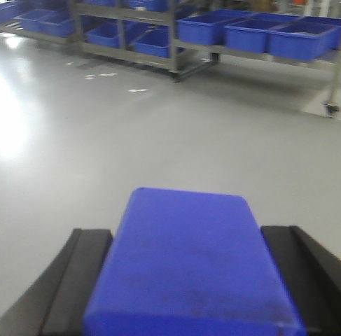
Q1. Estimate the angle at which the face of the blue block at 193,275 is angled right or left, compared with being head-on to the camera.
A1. Right by 3 degrees

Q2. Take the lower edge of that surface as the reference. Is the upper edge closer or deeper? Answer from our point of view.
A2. Deeper

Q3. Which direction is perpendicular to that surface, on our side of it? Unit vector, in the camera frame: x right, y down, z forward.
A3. x=0.01, y=-0.93, z=-0.38

